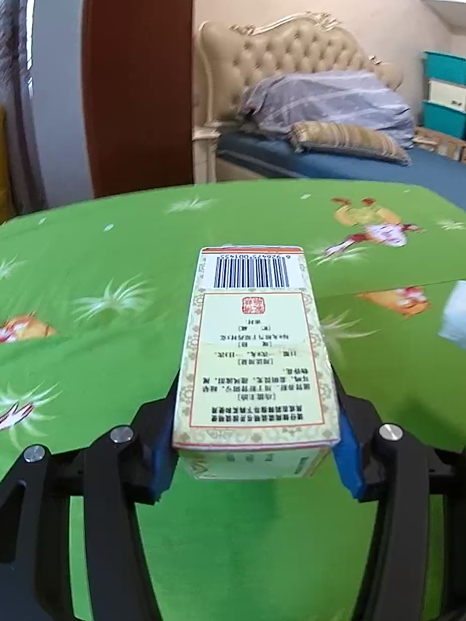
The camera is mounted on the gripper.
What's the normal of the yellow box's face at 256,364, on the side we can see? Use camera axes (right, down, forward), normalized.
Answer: [-0.03, -0.67, -0.74]
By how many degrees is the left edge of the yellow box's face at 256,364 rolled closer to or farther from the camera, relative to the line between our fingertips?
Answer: 1° closer.
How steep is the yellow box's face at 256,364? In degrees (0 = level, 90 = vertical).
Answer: 6°.
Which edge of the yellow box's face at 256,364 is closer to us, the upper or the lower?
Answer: Lower.
